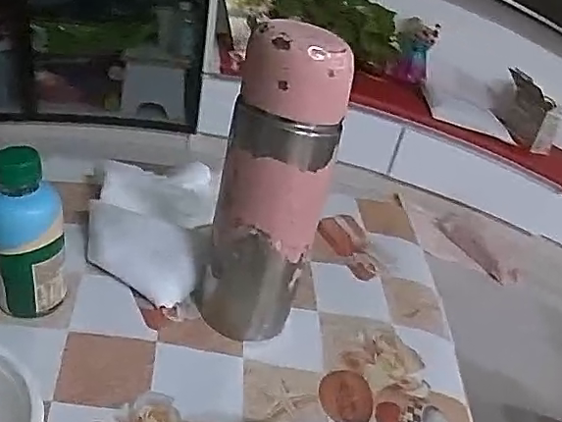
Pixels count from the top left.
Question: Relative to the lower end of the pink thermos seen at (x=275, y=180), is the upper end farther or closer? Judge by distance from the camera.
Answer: closer

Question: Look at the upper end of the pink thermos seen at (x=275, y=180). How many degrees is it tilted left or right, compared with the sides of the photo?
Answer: 13° right

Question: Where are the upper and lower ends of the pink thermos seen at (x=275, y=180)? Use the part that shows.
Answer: (x=307, y=22) and (x=235, y=340)

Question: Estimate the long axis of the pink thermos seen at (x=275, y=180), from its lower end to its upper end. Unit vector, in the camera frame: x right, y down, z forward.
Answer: x=0.24, y=-0.84, z=-0.49

